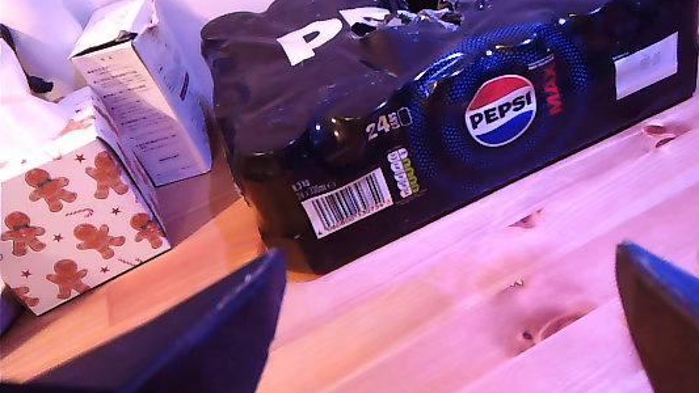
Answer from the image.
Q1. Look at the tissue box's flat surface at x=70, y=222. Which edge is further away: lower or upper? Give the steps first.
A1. Normal (right, down, forward): x=0.39, y=0.53, z=-0.75
Result: lower

